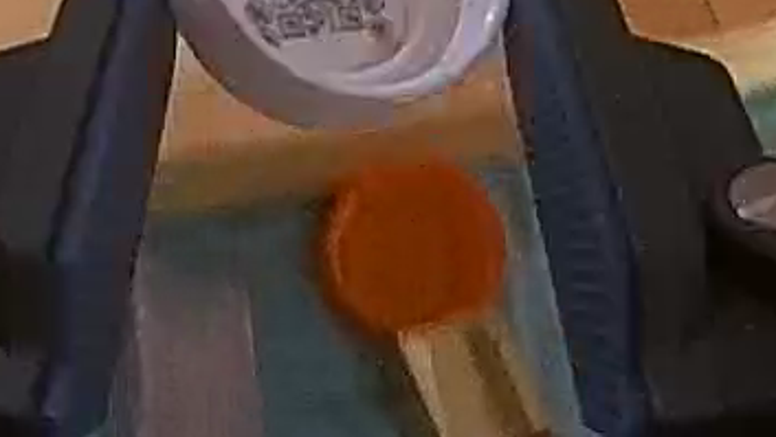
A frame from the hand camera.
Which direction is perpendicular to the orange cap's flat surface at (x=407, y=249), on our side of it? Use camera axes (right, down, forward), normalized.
(0.21, -0.26, -0.94)
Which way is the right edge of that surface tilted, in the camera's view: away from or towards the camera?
Away.
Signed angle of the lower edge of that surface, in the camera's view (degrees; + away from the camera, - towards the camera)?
-14
